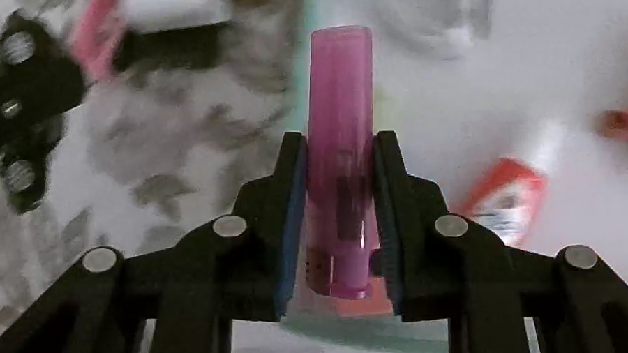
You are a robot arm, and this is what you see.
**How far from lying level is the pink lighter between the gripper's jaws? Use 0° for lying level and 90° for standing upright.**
10 degrees.

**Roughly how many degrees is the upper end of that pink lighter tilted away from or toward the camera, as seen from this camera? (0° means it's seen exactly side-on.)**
3 degrees toward the camera.

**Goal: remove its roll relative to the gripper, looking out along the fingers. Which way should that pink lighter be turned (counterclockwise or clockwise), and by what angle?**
0 degrees.

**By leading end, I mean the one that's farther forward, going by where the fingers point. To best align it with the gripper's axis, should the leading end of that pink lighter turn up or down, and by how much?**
Turn it 60 degrees down.

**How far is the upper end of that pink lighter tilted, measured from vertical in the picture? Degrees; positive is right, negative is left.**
0

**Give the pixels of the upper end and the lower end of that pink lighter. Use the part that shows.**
(340, 26) and (339, 298)

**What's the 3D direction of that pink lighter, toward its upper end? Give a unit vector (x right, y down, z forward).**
x=0.01, y=-1.00, z=-0.08

